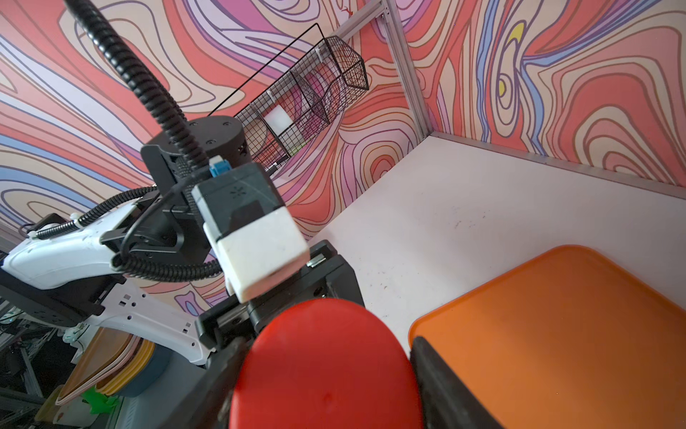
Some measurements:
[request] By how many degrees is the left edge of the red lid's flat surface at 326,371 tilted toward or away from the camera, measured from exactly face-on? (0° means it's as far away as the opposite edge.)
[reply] Toward by 6 degrees
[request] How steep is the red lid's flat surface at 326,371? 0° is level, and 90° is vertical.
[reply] 41 degrees
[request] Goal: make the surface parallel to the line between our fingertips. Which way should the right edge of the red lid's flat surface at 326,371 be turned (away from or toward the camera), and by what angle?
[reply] Turn it toward the camera by 7 degrees
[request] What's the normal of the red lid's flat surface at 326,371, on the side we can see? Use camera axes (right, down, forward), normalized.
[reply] (0.16, -0.54, -0.83)
